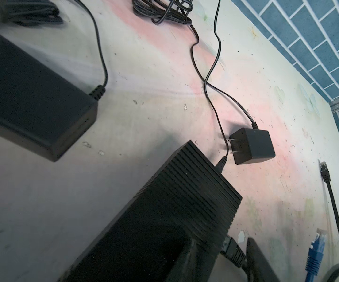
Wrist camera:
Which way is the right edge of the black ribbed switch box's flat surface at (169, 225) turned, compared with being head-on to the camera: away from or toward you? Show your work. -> Normal (right, down, forward): x=0.34, y=-0.34, z=-0.88
Result: Away.
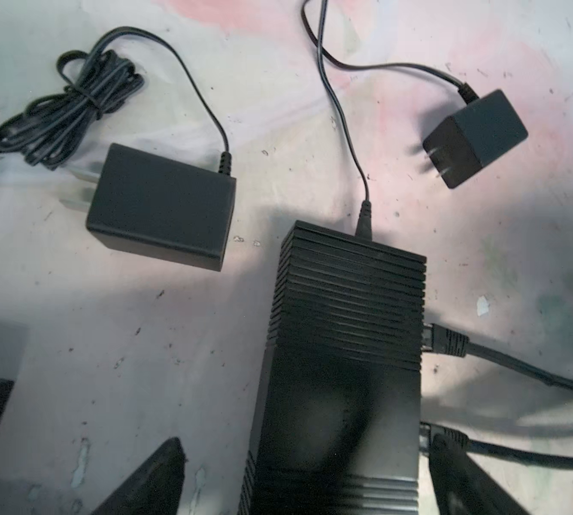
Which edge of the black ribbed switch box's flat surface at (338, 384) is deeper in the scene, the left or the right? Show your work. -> Normal (right, down, forward): x=0.19, y=-0.28, z=-0.94
Result: Right.
